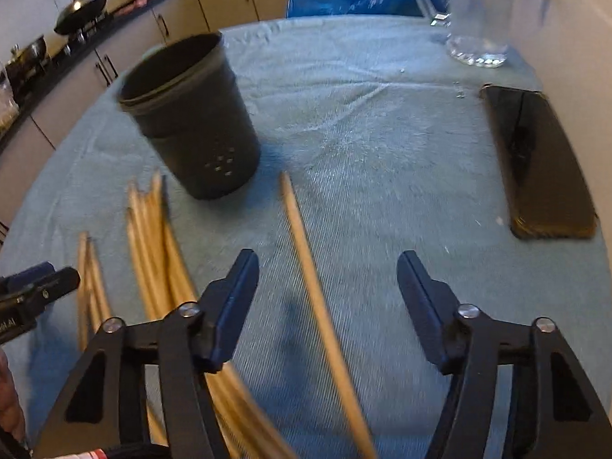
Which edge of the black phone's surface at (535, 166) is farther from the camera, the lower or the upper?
upper
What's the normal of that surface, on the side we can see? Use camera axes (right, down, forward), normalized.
[-0.25, -0.47, -0.84]
